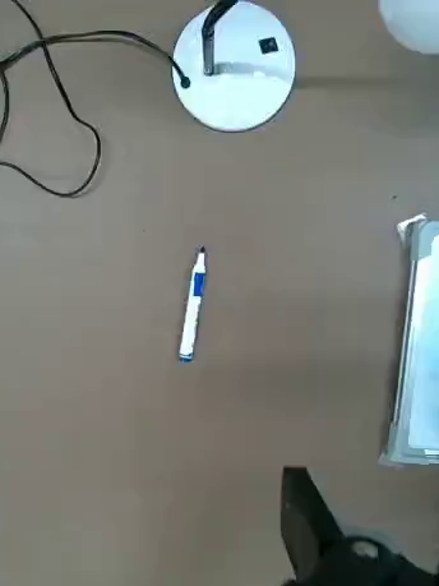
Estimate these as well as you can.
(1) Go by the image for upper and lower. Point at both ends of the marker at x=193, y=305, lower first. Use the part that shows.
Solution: x=184, y=361 and x=203, y=248
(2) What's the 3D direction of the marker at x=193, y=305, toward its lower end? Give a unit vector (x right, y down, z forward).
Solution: [-0.16, 0.99, 0.04]
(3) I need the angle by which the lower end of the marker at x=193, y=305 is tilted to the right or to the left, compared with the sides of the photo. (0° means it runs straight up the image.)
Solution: Left by 9°.
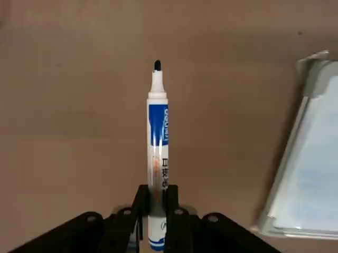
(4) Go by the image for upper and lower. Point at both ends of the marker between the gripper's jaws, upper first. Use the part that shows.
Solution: x=157, y=60 and x=157, y=250
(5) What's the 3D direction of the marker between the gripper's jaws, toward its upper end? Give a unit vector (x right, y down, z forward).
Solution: [0.01, -1.00, -0.07]
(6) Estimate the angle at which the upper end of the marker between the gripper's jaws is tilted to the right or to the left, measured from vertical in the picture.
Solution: 0°.
